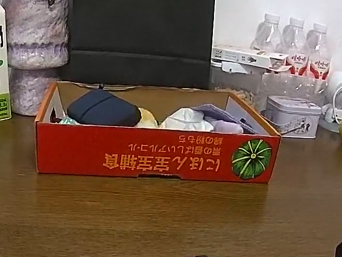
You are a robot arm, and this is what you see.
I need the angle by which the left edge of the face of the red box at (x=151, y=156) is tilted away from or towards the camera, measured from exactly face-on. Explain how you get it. Normal (right, down, forward): [0.16, 0.39, -0.91]
Result: Towards the camera by 7°
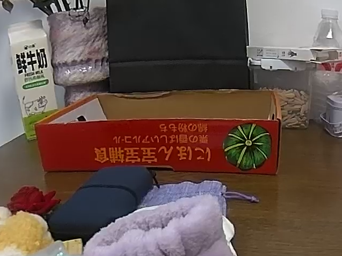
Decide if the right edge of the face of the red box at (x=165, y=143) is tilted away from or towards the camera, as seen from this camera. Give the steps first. Normal (right, down, forward): [-0.21, 0.29, -0.93]
Result: Towards the camera
